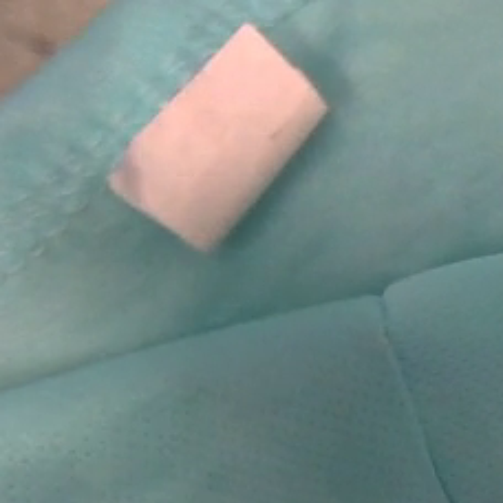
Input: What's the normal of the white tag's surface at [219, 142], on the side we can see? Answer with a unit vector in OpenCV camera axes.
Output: (-0.04, 0.08, -1.00)
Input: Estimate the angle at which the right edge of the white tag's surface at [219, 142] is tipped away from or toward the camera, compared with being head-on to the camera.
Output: toward by 4 degrees
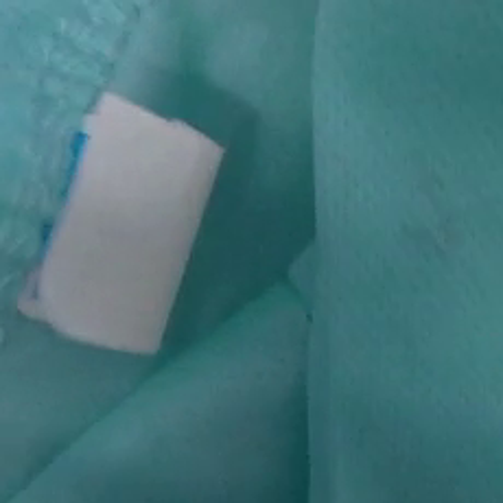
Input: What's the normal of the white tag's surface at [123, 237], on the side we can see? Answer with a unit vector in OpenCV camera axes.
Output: (0.07, 0.26, -0.96)
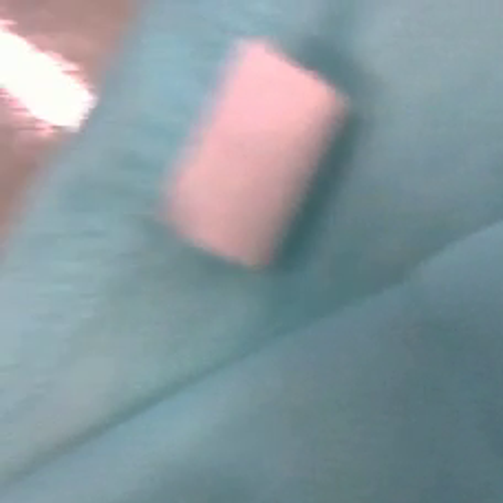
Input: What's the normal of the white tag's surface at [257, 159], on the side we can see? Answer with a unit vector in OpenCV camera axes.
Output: (-0.21, 0.19, -0.96)
